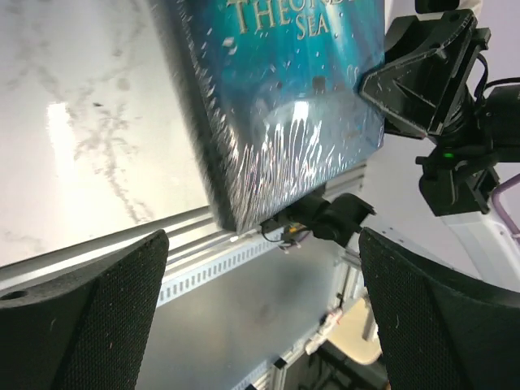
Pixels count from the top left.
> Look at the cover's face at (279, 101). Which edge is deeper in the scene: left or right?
Right
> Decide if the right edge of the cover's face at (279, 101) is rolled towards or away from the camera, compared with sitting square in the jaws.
Away
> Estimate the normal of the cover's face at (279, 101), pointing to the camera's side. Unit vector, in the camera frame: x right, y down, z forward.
[0.62, 0.18, -0.76]
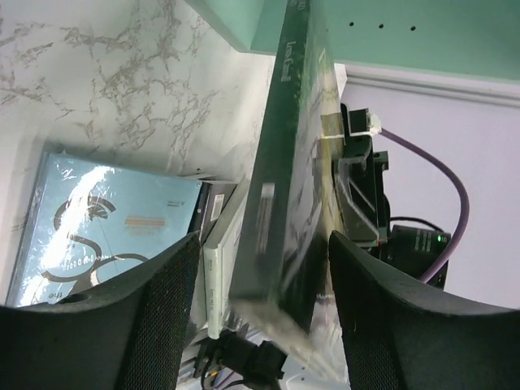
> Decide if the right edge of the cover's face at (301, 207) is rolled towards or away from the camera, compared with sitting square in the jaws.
Away
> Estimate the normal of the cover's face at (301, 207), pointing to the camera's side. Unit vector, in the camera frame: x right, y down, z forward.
[0.93, -0.05, -0.37]
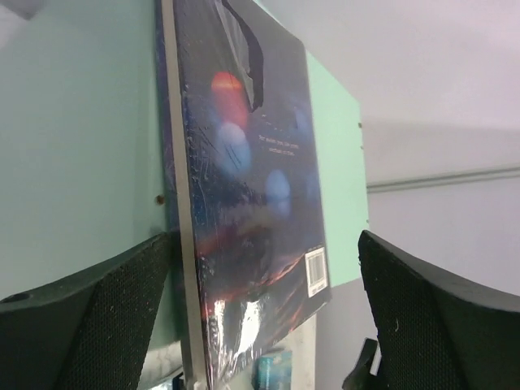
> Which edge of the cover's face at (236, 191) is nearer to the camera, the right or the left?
Left
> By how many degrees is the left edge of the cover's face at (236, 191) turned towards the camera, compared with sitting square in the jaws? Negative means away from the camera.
55
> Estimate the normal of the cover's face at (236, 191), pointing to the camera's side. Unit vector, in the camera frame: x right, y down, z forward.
[0.81, -0.12, -0.58]
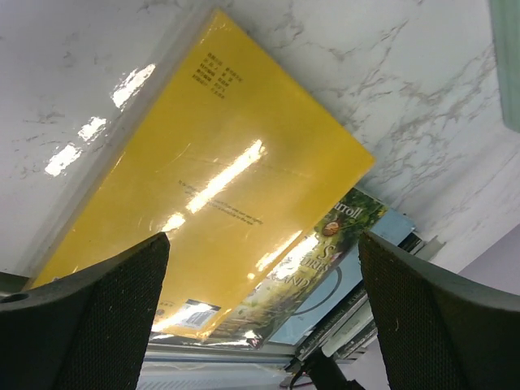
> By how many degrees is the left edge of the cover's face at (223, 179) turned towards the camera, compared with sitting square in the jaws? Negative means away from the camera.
20
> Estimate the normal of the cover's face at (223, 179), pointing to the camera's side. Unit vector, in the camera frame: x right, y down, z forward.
[0.33, 0.54, -0.77]
